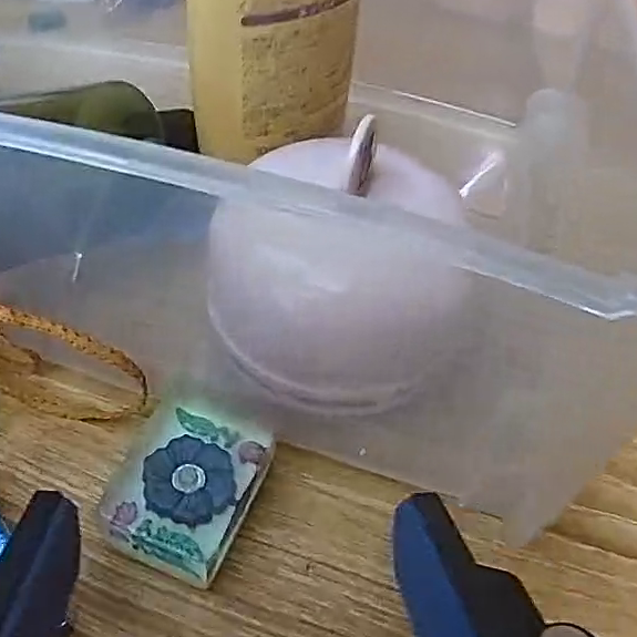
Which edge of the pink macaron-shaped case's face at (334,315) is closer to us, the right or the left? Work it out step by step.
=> Normal (right, down, forward): [-0.31, 0.76, -0.57]
Result: the right edge
